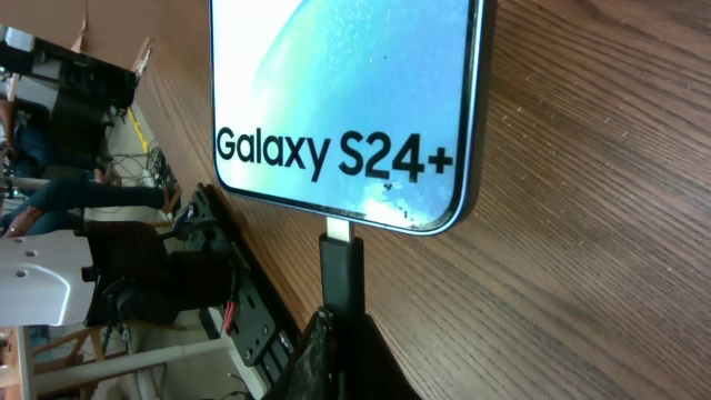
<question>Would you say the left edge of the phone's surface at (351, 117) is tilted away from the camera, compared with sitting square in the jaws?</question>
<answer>Yes.</answer>
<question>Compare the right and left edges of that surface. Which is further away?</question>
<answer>Left.</answer>
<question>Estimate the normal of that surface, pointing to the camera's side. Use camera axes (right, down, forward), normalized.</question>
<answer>[-0.57, 0.10, -0.81]</answer>
